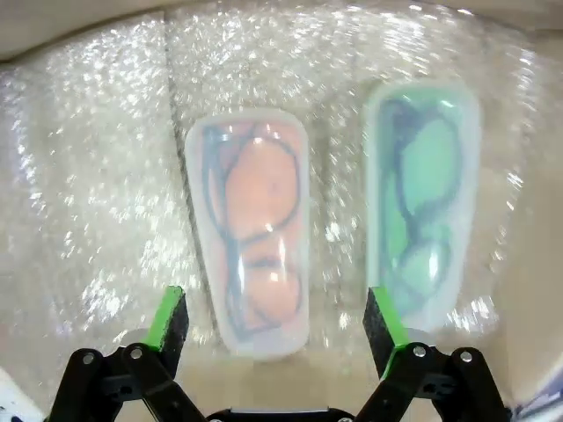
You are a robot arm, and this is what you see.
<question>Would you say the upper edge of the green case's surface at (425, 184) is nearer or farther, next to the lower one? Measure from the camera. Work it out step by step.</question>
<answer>Normal (right, down, forward): (0.02, 0.36, -0.93)
Result: nearer</answer>
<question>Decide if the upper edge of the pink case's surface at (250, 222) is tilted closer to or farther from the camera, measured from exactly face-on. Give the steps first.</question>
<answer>Normal (right, down, forward): (0.00, 0.38, -0.93)
Result: closer to the camera</answer>
